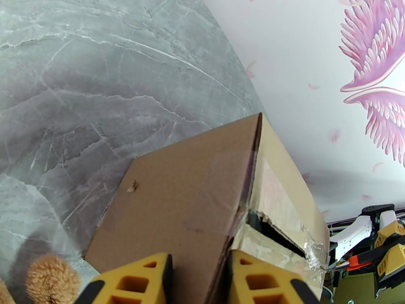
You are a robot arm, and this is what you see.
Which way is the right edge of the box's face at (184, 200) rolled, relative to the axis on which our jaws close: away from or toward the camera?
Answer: toward
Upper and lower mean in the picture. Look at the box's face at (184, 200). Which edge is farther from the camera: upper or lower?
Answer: upper
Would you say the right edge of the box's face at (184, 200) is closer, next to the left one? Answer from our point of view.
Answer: yes
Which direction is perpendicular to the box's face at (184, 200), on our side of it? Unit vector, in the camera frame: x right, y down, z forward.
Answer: [-0.64, -0.62, -0.46]
